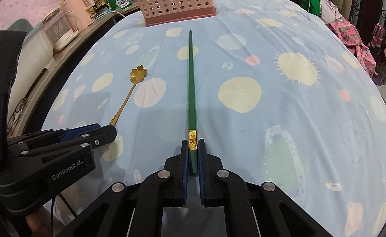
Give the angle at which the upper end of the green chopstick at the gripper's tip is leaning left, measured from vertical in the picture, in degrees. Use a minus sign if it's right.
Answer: 1
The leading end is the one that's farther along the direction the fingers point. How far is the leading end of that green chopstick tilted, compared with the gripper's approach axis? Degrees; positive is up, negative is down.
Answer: 38
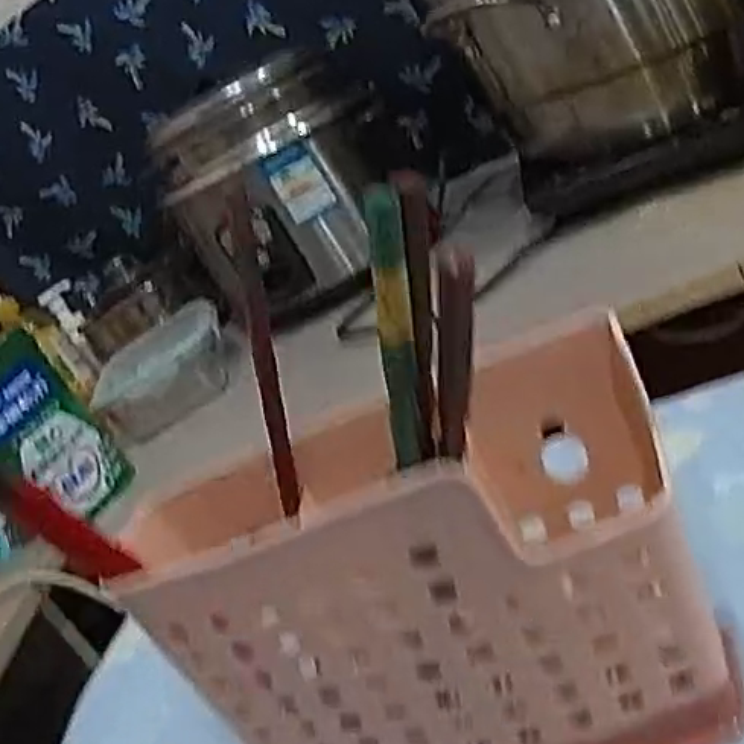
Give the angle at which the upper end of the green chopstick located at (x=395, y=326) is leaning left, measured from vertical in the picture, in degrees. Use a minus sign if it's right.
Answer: 6
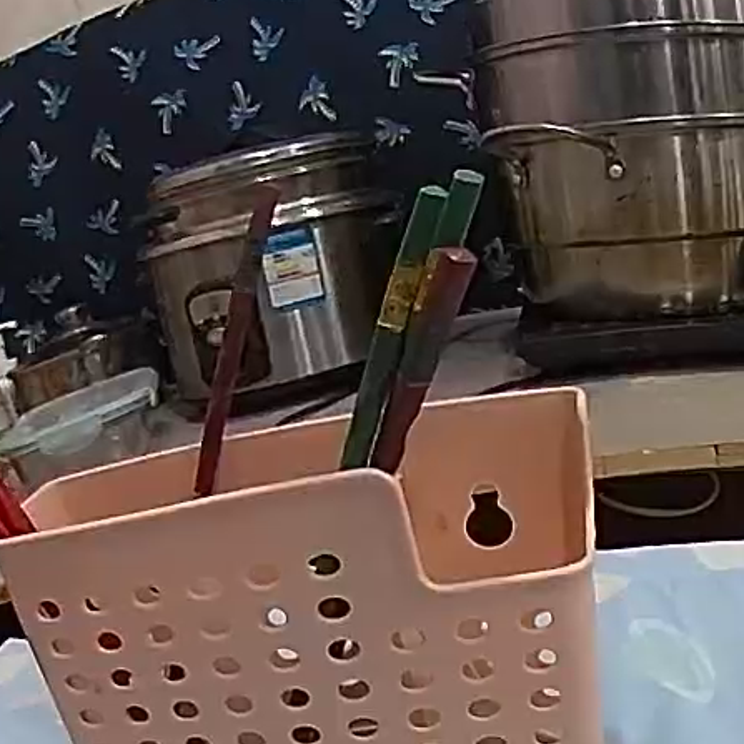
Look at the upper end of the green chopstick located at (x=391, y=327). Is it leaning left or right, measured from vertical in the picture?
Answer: right
